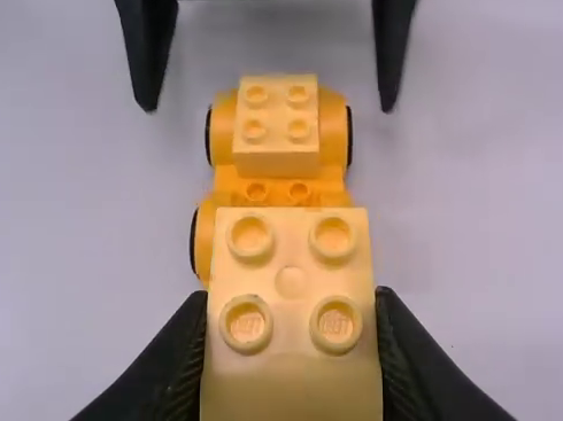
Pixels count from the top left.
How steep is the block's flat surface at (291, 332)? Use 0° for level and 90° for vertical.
3 deg
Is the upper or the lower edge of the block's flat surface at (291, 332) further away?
upper
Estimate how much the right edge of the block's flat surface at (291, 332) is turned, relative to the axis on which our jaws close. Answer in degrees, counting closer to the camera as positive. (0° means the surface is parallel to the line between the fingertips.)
0
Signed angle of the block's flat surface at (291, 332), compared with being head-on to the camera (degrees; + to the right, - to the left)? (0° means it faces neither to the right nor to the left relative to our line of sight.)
-1
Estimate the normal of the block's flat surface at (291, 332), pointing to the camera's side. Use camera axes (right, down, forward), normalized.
(-0.03, -0.38, -0.92)
